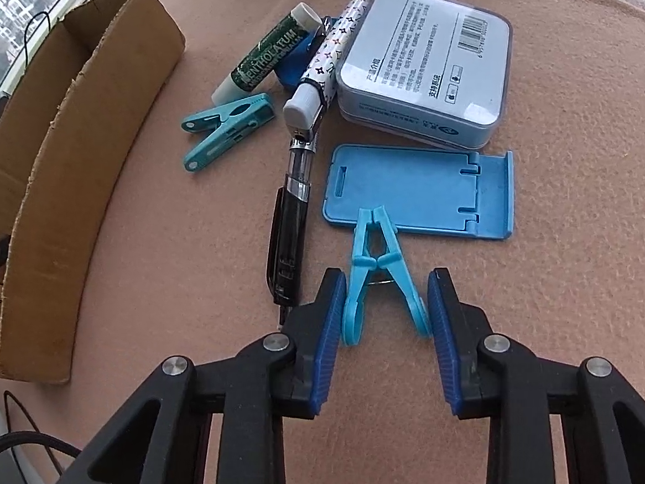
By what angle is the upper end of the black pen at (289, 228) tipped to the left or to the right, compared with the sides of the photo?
to the right by 7°

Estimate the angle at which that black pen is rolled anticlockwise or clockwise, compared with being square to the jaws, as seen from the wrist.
clockwise by 6°

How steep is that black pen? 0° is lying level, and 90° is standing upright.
11°

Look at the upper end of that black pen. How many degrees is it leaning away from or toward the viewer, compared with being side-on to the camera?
away from the viewer by 1°

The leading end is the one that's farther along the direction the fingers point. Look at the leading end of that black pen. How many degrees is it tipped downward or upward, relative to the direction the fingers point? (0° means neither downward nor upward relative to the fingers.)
upward by 65°

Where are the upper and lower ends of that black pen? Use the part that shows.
(303, 131) and (279, 326)

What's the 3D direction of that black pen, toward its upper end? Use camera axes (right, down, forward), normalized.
(0.12, -0.99, 0.00)

